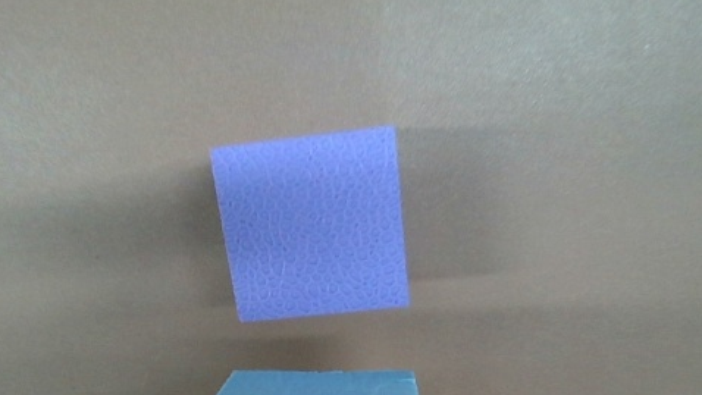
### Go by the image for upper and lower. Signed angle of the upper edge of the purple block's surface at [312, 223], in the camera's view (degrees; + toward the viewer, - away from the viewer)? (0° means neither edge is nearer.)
8

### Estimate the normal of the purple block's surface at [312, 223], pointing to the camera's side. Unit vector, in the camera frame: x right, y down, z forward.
(-0.06, 0.09, -0.99)

